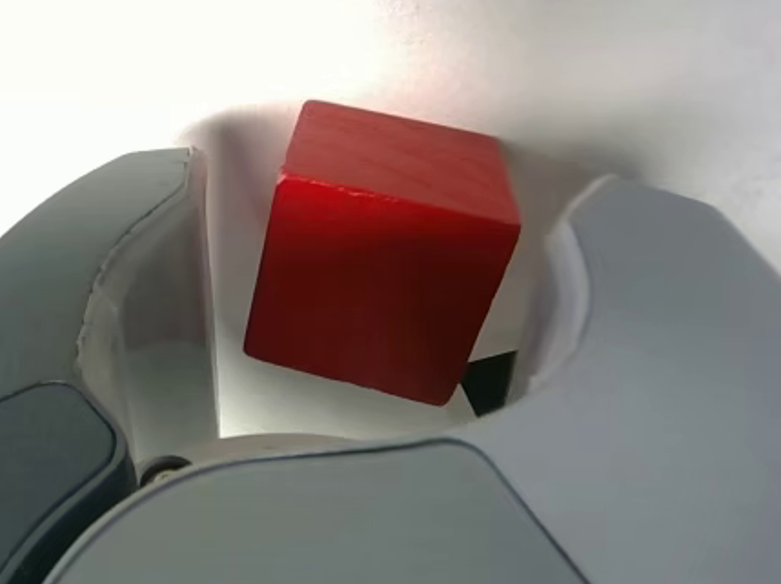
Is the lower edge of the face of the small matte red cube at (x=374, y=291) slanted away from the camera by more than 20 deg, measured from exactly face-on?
Yes.
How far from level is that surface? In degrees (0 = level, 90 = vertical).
4 deg.
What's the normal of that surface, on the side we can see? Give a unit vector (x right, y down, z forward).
x=0.00, y=0.48, z=-0.88
